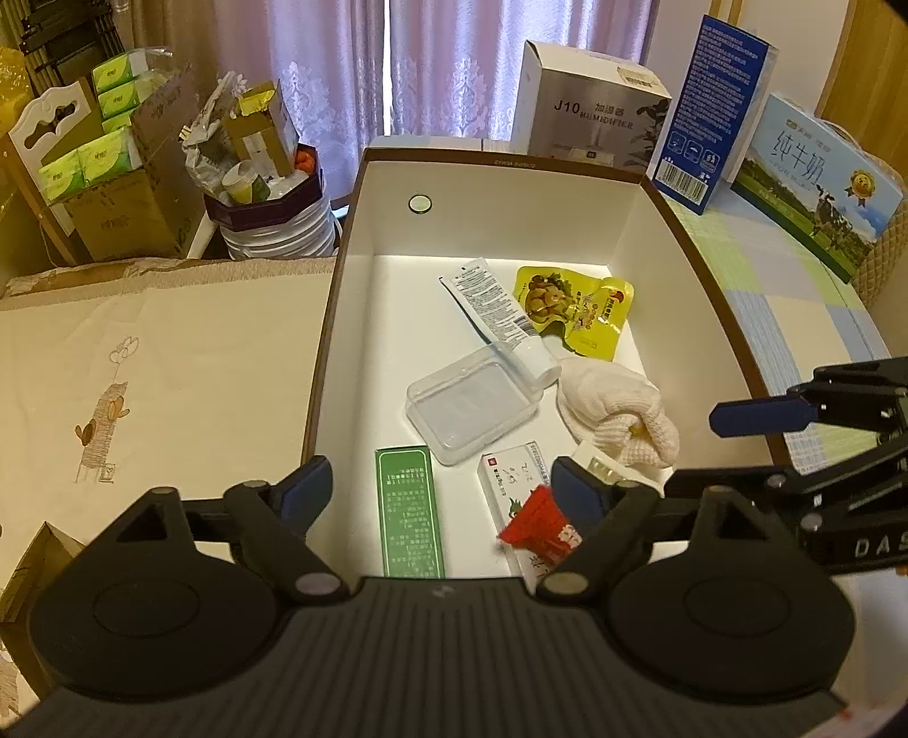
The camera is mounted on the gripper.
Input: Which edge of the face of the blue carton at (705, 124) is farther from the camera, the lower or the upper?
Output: the lower edge
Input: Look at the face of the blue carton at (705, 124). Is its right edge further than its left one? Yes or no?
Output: no
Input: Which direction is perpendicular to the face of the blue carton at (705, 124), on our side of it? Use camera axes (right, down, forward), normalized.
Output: [-0.68, 0.59, -0.44]
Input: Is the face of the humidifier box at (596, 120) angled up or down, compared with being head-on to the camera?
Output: down
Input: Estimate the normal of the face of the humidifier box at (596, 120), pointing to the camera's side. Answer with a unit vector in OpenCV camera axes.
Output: [-0.04, 0.82, -0.56]
